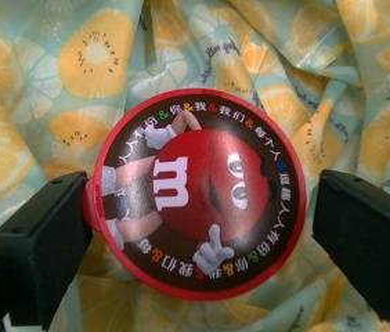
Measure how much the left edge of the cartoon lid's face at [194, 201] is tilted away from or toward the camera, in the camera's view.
7 degrees toward the camera
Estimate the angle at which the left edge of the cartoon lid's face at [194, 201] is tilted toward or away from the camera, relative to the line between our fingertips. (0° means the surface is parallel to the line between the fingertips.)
3 degrees toward the camera
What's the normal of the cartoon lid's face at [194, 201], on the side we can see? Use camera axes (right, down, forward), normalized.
[0.12, -0.18, -0.98]
